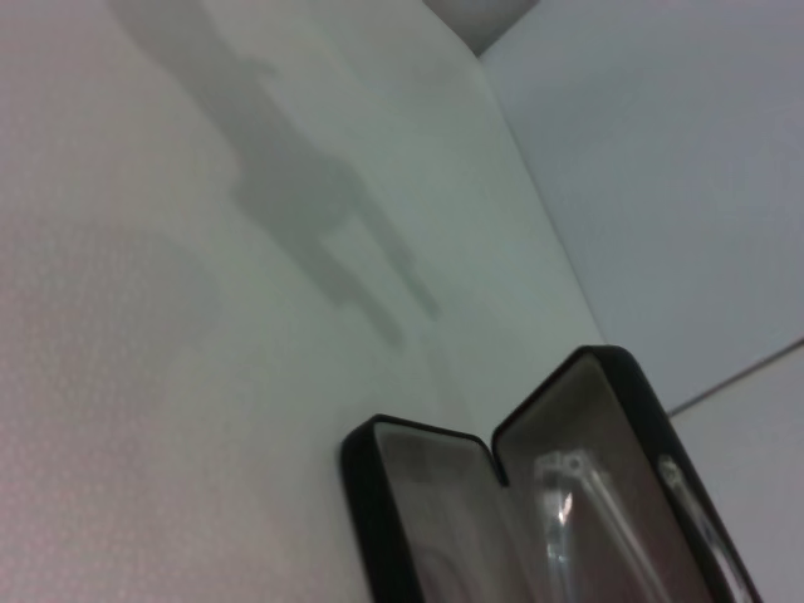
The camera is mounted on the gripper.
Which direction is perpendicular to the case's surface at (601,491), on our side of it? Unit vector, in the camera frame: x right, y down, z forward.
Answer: (-0.84, 0.06, -0.53)
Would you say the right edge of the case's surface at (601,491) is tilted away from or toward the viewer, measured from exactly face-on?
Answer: Toward the viewer
